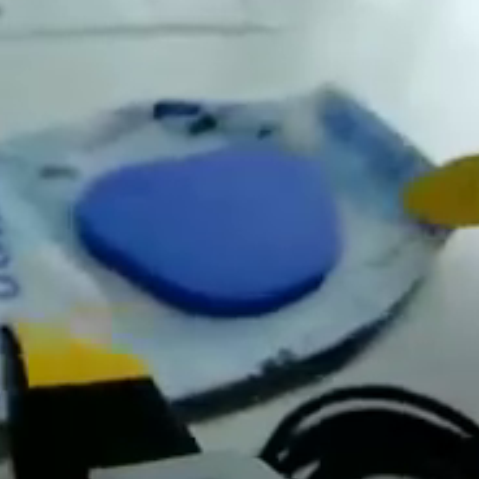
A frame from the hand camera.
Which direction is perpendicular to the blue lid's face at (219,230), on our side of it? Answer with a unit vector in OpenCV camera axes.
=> x=0.36, y=-0.69, z=-0.63
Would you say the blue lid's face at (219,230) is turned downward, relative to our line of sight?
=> No
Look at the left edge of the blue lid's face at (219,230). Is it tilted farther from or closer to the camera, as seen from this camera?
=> Closer
